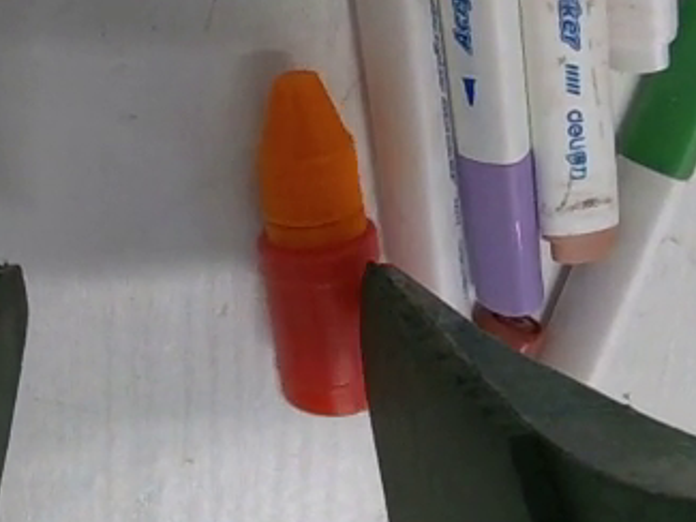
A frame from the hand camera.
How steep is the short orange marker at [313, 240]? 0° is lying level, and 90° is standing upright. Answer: 5°
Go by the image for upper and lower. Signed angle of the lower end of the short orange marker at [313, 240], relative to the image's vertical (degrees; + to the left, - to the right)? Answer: -2
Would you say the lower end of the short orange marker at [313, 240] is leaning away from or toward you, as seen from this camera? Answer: away
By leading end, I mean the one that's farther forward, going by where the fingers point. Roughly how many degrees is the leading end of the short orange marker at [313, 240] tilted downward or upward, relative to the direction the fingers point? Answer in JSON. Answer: {"direction": "up", "degrees": 55}
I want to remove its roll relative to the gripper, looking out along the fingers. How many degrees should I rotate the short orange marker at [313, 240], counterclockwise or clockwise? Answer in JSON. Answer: {"turn": "CW", "degrees": 5}
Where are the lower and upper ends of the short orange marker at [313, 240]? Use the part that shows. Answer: [319, 414] and [306, 70]
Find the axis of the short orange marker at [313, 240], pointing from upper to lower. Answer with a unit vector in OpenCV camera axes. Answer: x=0.02, y=0.93, z=0.36
